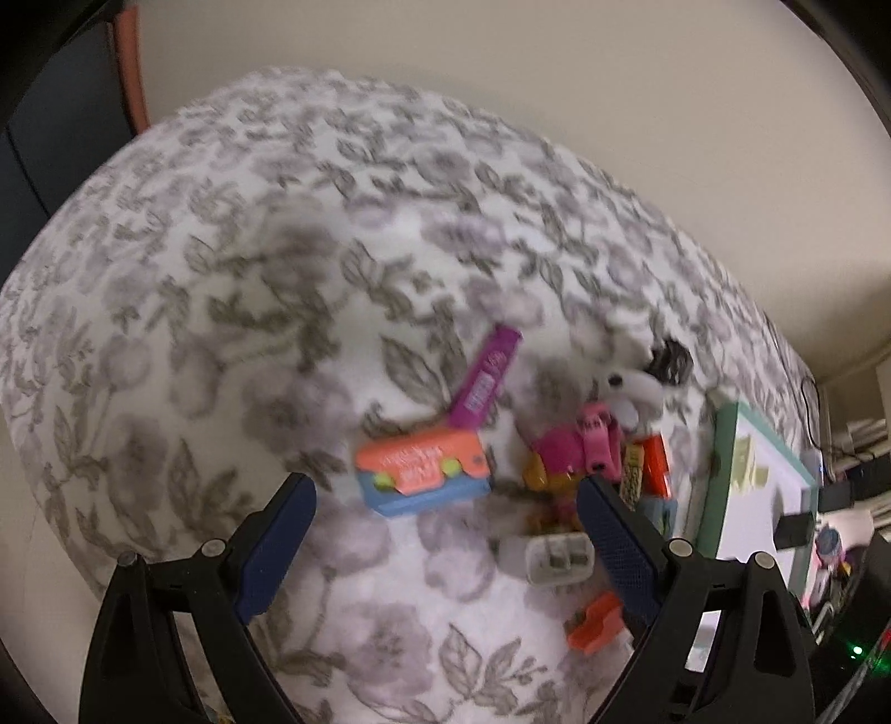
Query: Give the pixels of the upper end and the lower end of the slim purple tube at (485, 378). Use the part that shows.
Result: (511, 327) and (458, 430)
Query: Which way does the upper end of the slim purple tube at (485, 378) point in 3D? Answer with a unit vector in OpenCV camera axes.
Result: [0.45, -0.77, 0.45]
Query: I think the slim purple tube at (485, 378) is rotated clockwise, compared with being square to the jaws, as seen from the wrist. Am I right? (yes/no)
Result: yes
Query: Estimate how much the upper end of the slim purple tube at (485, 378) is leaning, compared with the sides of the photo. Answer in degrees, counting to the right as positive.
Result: 27
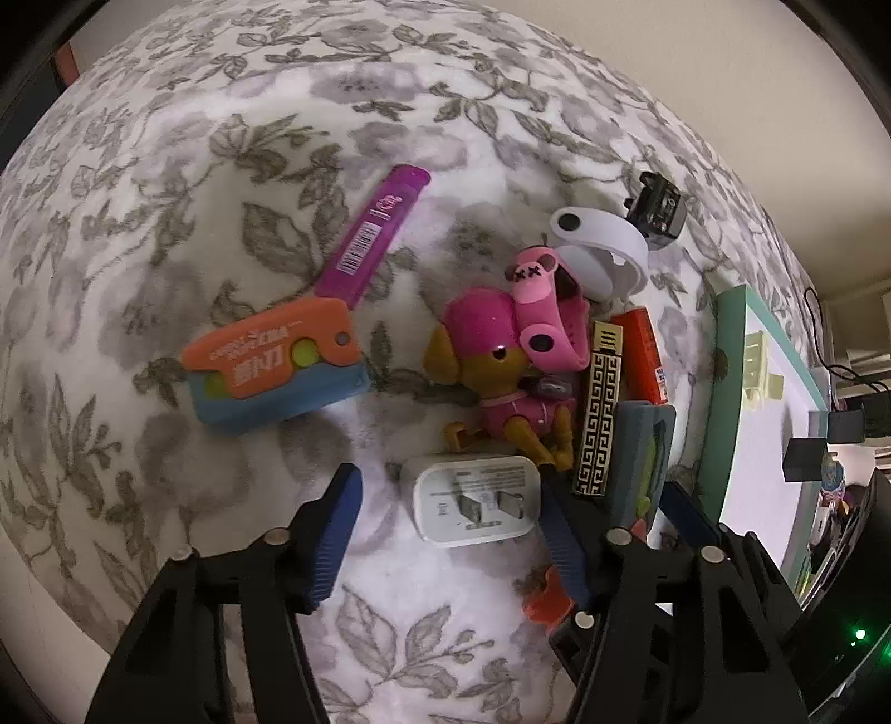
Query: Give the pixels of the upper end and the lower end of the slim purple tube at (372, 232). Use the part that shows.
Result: (416, 165) and (332, 303)
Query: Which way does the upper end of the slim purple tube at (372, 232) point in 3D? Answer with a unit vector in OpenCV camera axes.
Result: [0.36, -0.90, 0.25]
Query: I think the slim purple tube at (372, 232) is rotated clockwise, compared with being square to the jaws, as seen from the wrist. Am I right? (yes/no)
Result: yes
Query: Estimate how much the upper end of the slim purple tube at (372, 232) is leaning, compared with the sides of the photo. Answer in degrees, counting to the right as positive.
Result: 31
